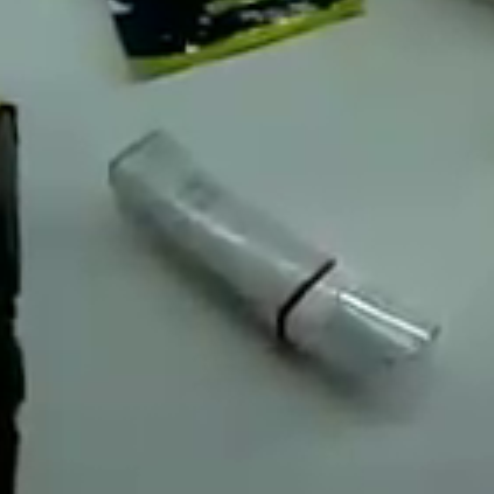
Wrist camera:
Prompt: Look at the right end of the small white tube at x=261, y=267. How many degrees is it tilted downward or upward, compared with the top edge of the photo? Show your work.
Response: Ends: right x=412, y=367; left x=121, y=150
Result: 37° down

